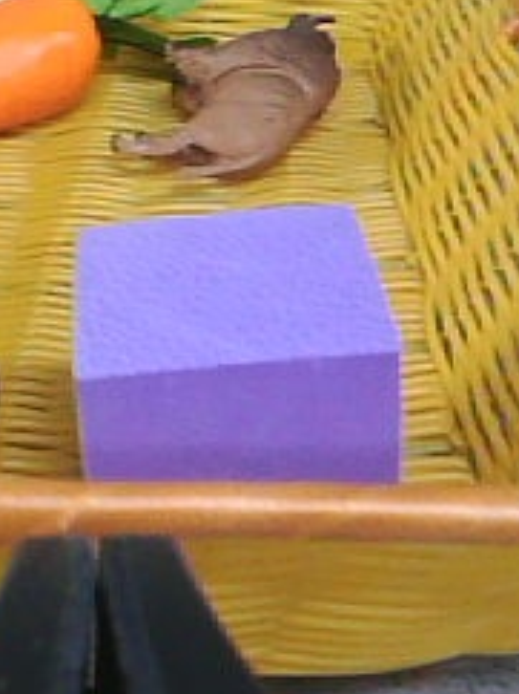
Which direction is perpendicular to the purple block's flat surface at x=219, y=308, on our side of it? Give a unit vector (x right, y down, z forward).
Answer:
(-0.05, -0.82, -0.57)
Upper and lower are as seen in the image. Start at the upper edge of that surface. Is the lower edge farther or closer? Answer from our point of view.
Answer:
closer
